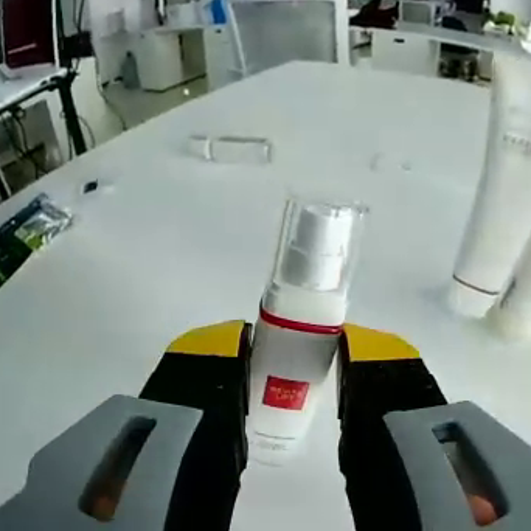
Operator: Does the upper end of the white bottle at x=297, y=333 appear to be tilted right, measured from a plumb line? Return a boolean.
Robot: True
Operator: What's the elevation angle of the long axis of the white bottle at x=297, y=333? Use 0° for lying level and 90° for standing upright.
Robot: 58 degrees.
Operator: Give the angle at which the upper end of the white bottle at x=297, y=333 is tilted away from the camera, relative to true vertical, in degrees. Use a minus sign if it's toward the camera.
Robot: 29
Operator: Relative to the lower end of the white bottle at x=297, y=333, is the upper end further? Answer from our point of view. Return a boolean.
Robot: False
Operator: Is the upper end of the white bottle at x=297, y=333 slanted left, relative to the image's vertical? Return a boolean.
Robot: False
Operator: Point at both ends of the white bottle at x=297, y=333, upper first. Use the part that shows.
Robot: x=327, y=199 and x=264, y=462
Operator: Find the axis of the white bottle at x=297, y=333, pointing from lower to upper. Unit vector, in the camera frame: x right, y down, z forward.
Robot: x=0.18, y=-0.94, z=-0.30
